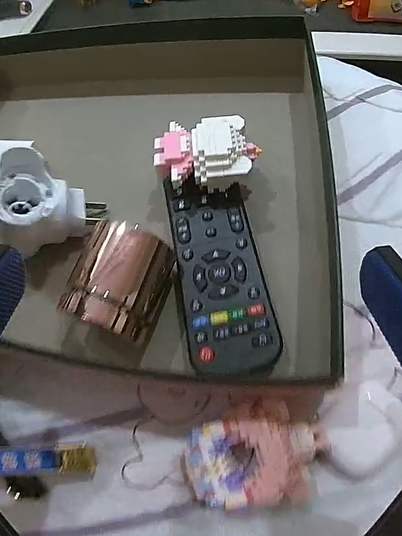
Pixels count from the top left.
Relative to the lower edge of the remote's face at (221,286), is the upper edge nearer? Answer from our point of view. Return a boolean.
False
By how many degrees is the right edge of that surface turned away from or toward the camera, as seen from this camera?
3° toward
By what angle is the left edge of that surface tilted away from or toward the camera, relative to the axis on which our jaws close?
7° away
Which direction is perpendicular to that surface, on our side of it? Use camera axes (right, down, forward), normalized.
[-0.09, -0.37, -0.93]
